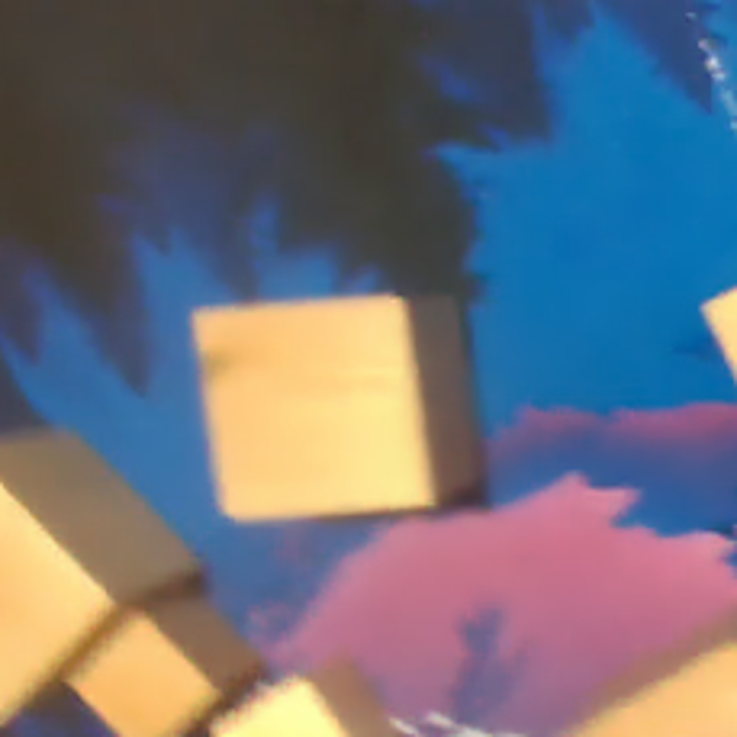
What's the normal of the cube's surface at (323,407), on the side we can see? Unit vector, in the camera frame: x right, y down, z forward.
(-0.32, 0.06, -0.94)

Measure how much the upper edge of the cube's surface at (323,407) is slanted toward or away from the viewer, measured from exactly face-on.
5° toward the viewer.

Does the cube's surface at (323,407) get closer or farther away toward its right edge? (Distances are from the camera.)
Closer.

